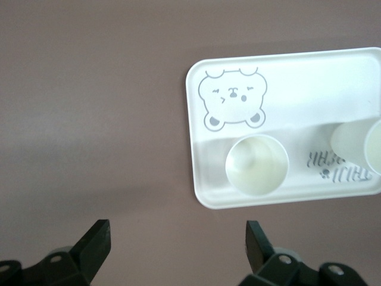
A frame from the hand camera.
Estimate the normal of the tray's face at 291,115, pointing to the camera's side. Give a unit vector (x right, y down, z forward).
(0.02, 0.09, -1.00)

